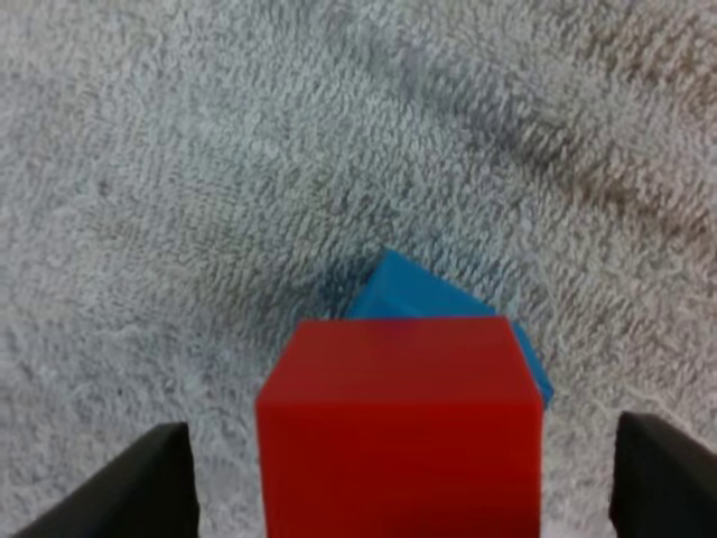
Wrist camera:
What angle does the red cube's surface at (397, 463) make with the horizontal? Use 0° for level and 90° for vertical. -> 8°
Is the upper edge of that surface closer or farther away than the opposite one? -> closer
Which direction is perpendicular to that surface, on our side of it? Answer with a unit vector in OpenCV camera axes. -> [-0.04, 0.17, -0.98]
